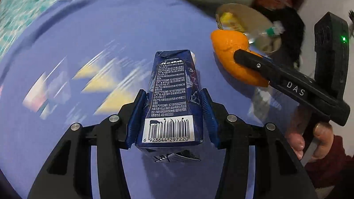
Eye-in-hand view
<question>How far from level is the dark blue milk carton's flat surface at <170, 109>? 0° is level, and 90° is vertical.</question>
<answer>26 degrees</answer>
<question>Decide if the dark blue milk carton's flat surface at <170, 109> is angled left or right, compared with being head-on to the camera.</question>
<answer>Left</answer>
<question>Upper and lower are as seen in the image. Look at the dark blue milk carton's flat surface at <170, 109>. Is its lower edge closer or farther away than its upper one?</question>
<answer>Closer</answer>
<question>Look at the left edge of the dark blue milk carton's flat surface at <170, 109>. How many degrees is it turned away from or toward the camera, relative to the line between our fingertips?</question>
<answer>11 degrees away</answer>
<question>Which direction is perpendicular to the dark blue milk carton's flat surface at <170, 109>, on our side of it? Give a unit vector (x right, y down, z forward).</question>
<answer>(-0.16, -0.65, -0.74)</answer>
